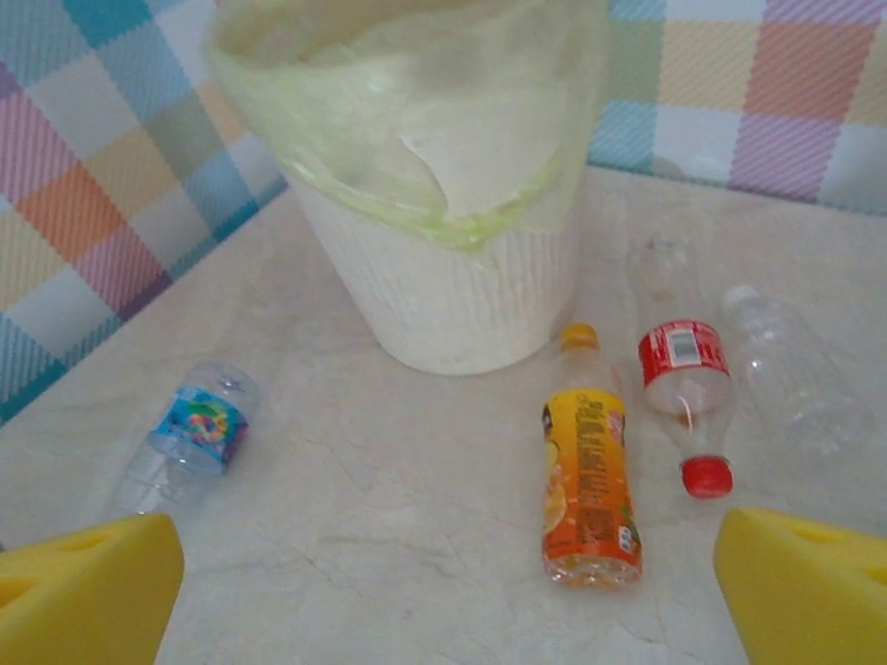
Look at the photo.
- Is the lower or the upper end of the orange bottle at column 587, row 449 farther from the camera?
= upper
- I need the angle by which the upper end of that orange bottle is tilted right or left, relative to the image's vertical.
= 2 deg left
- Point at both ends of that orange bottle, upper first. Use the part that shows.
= column 582, row 323 and column 592, row 586
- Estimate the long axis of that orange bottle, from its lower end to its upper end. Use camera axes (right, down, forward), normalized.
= (0.15, -0.70, 0.70)
